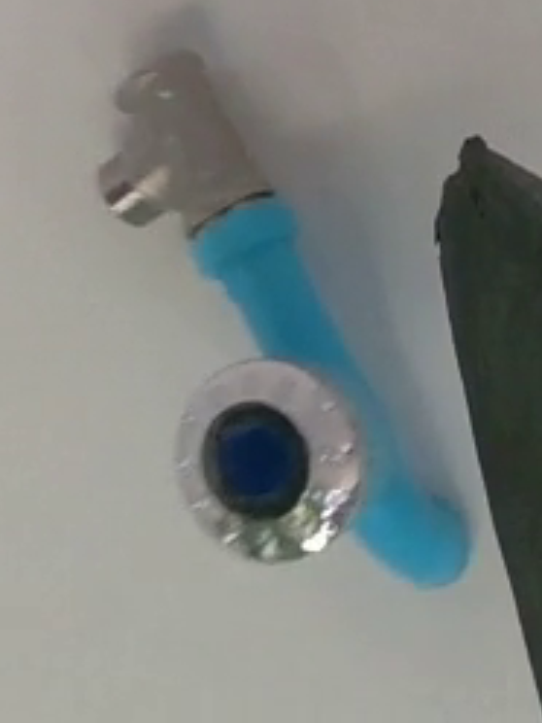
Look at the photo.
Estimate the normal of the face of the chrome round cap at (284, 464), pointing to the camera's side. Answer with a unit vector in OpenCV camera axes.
(-0.28, -0.04, -0.96)
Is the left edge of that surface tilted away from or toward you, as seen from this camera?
Away
